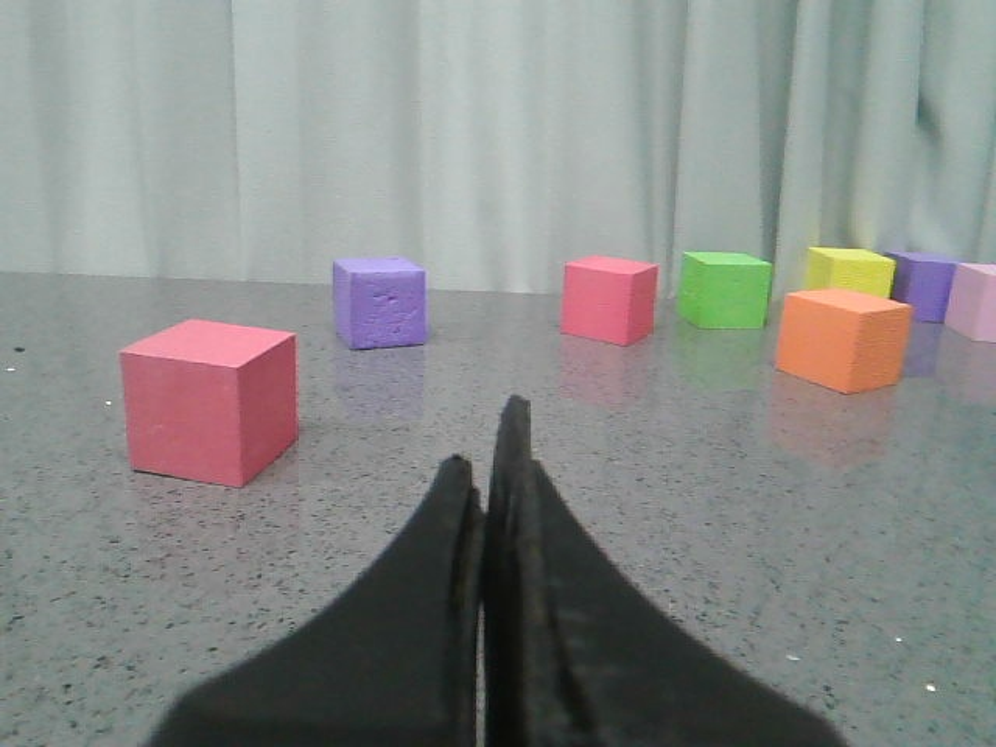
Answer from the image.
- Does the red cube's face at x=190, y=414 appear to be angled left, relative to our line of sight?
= yes
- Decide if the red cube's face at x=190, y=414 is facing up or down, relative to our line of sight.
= down
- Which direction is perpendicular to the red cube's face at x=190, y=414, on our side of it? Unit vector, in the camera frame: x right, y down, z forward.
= (-0.20, 0.31, -0.93)
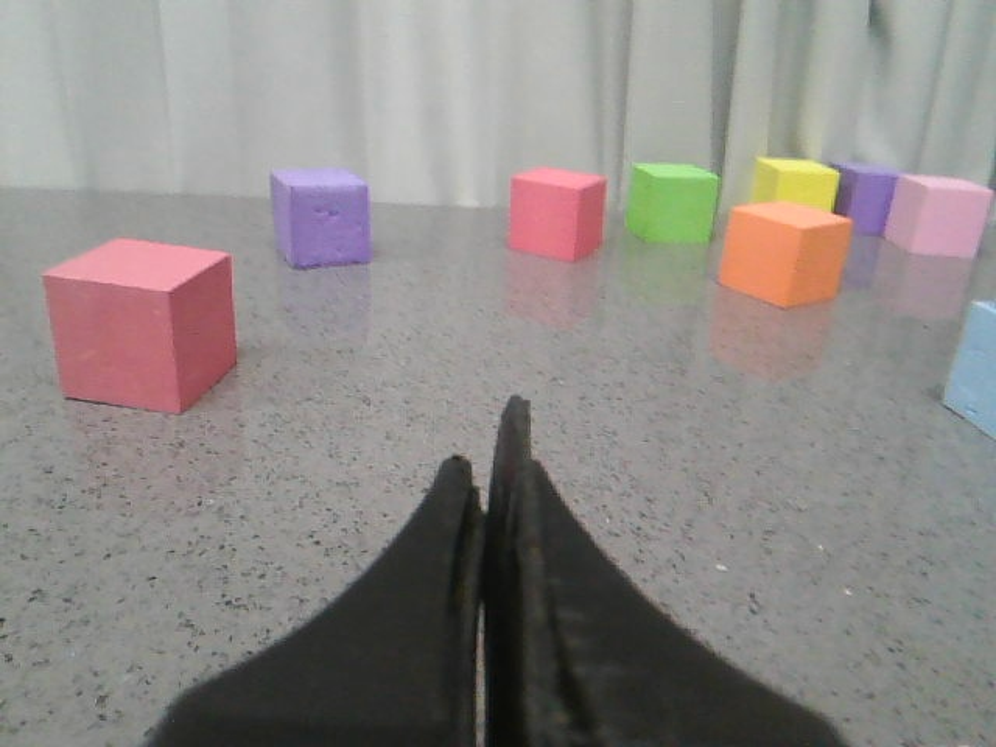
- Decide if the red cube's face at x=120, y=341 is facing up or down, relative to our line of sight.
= down
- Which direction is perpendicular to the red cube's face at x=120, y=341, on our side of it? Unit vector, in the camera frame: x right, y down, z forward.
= (-0.14, 0.41, -0.90)
